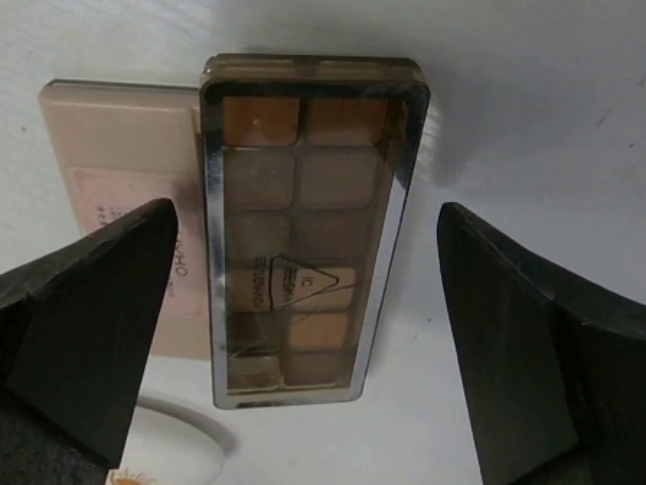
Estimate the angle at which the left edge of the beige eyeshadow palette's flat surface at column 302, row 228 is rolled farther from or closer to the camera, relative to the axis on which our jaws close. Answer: Closer by 3°.
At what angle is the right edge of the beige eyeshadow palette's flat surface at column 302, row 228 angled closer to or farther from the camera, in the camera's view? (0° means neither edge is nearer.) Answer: Farther by 1°.
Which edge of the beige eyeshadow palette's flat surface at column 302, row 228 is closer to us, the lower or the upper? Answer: Upper.
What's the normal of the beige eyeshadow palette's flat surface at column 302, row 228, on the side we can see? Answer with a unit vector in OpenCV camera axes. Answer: x=0.04, y=0.70, z=-0.71
